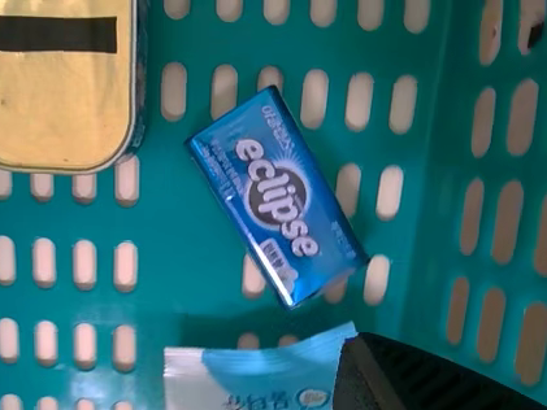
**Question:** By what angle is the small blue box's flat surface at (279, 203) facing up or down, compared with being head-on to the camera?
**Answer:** down by 4°

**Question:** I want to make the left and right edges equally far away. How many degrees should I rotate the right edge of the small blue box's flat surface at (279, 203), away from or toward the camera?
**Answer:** turn it toward the camera by 8°

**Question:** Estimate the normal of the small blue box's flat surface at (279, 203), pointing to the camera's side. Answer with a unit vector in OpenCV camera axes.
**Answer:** (0.12, 0.07, -0.99)

